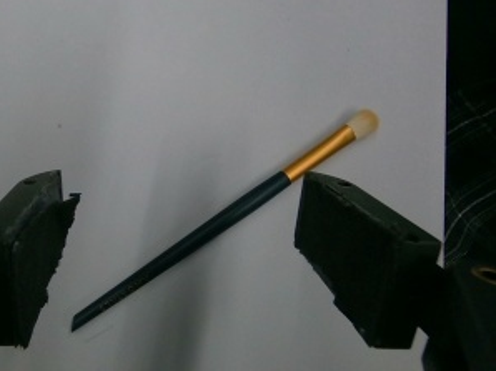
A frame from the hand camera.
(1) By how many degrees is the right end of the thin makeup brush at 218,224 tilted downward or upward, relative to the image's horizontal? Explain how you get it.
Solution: Ends: right 375,114; left 70,326
Result: upward by 35°
